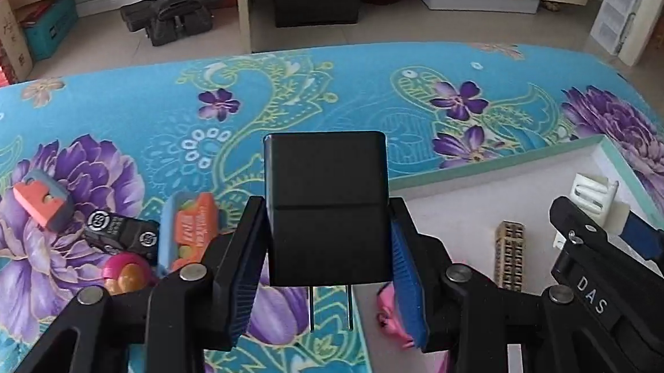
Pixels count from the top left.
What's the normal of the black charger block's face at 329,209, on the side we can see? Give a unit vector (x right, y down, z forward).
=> (0.03, -0.26, -0.96)
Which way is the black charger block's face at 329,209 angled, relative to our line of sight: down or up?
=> Up
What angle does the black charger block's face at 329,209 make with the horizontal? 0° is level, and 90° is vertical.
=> 18°
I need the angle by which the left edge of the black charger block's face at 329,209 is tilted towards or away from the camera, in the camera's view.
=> 1° towards the camera
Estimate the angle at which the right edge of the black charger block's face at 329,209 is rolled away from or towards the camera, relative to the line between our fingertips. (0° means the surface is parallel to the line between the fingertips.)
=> 1° towards the camera
